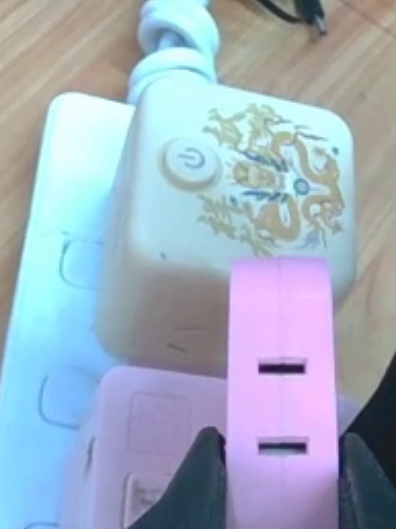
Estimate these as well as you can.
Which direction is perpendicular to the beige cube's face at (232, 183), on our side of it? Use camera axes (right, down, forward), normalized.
[0.20, -0.45, -0.87]
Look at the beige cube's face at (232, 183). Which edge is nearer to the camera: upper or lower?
The lower edge.
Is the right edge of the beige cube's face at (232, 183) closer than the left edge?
No.
